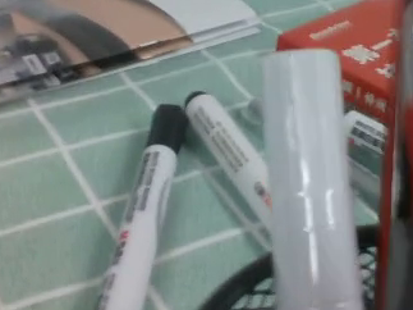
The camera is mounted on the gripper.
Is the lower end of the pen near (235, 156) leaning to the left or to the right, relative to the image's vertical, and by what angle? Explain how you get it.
Ends: lower (276, 222); upper (194, 91)
Result: Right by 32 degrees.

